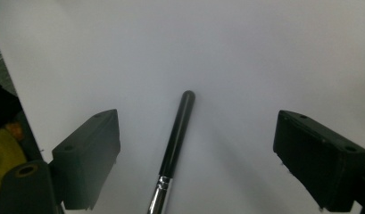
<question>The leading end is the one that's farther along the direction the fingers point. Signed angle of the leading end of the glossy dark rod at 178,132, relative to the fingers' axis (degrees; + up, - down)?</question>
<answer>60</answer>
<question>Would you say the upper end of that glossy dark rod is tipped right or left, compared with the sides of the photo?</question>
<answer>Right.</answer>
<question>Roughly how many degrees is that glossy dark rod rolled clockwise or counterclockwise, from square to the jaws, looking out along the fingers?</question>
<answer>19 deg clockwise.</answer>
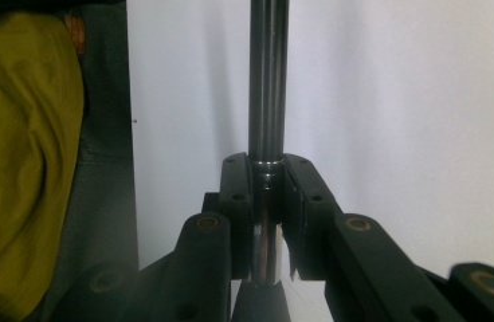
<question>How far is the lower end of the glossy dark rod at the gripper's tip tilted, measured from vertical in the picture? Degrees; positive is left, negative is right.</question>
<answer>2</answer>
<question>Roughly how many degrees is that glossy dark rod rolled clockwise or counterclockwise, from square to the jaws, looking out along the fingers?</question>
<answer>0 deg.</answer>
